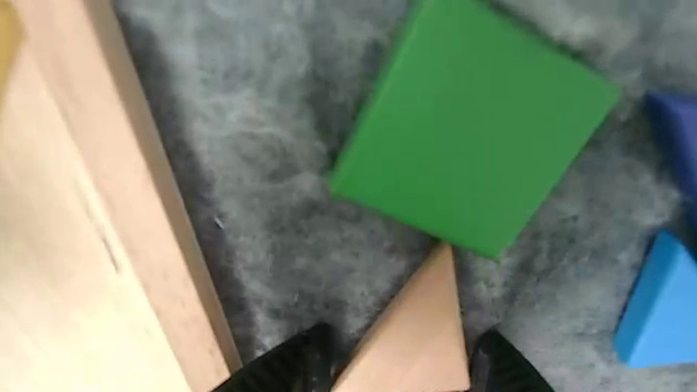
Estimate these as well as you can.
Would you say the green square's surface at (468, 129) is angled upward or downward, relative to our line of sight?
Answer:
downward
